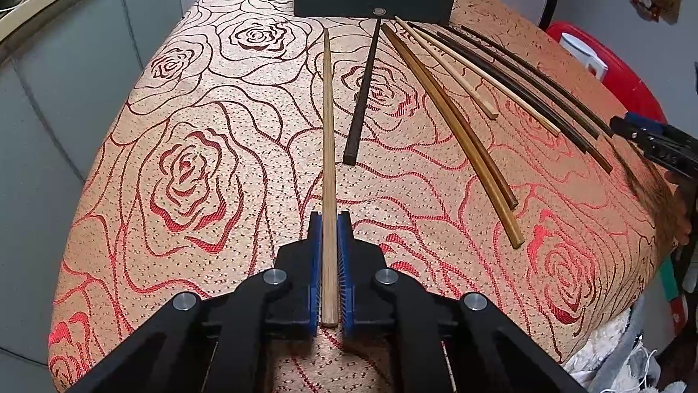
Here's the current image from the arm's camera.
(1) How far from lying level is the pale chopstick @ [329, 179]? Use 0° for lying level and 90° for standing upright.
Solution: 2 degrees
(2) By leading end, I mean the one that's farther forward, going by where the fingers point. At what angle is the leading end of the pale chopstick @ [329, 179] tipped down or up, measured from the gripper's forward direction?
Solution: 29 degrees up
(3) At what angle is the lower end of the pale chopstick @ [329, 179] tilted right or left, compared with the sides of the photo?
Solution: 1 degree right
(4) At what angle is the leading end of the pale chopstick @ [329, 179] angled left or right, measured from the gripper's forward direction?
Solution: 0 degrees
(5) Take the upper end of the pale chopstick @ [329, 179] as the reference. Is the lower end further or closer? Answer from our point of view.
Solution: closer
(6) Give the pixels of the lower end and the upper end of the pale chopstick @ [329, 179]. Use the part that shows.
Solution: [330, 328] and [327, 29]
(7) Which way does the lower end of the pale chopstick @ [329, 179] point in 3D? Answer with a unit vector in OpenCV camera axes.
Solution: (0.05, 0.80, -0.59)
